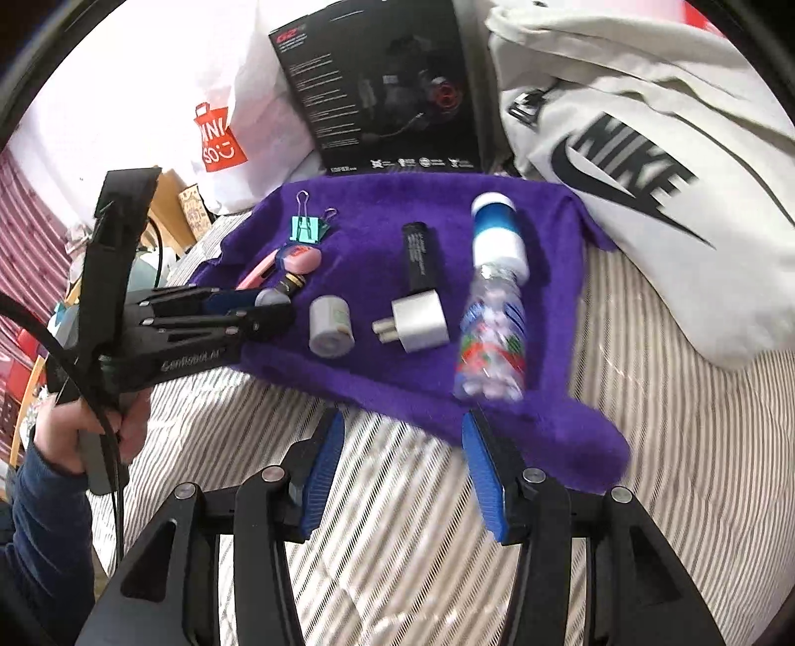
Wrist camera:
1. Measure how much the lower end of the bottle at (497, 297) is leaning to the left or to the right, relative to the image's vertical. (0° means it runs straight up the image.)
left by 2°
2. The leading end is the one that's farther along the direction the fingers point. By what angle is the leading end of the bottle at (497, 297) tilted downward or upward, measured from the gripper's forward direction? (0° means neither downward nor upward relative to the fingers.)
up by 45°
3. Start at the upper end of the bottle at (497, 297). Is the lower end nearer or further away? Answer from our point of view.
nearer
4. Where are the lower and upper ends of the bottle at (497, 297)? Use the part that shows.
(489, 401) and (497, 193)
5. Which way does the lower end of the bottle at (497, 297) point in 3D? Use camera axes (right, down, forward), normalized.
x=-0.22, y=0.82, z=-0.52
